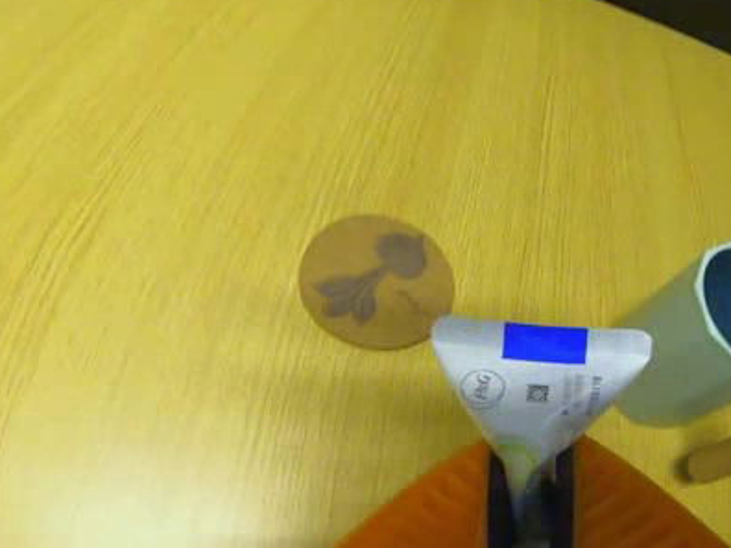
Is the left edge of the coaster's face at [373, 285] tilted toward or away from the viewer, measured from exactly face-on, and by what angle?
13 deg toward the viewer

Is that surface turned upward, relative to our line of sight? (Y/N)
Y

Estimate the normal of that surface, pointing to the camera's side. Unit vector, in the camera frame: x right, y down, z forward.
x=0.19, y=-0.45, z=-0.87

